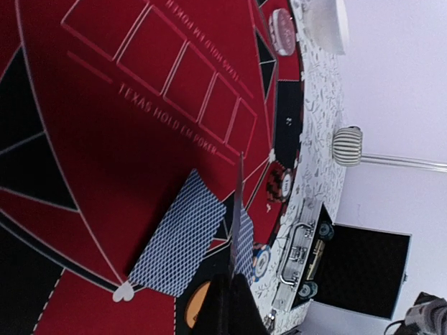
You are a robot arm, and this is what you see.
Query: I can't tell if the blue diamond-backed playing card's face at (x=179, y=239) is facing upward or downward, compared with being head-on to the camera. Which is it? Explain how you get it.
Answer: Normal (right, down, forward): [0.80, 0.09, -0.59]
Result: down
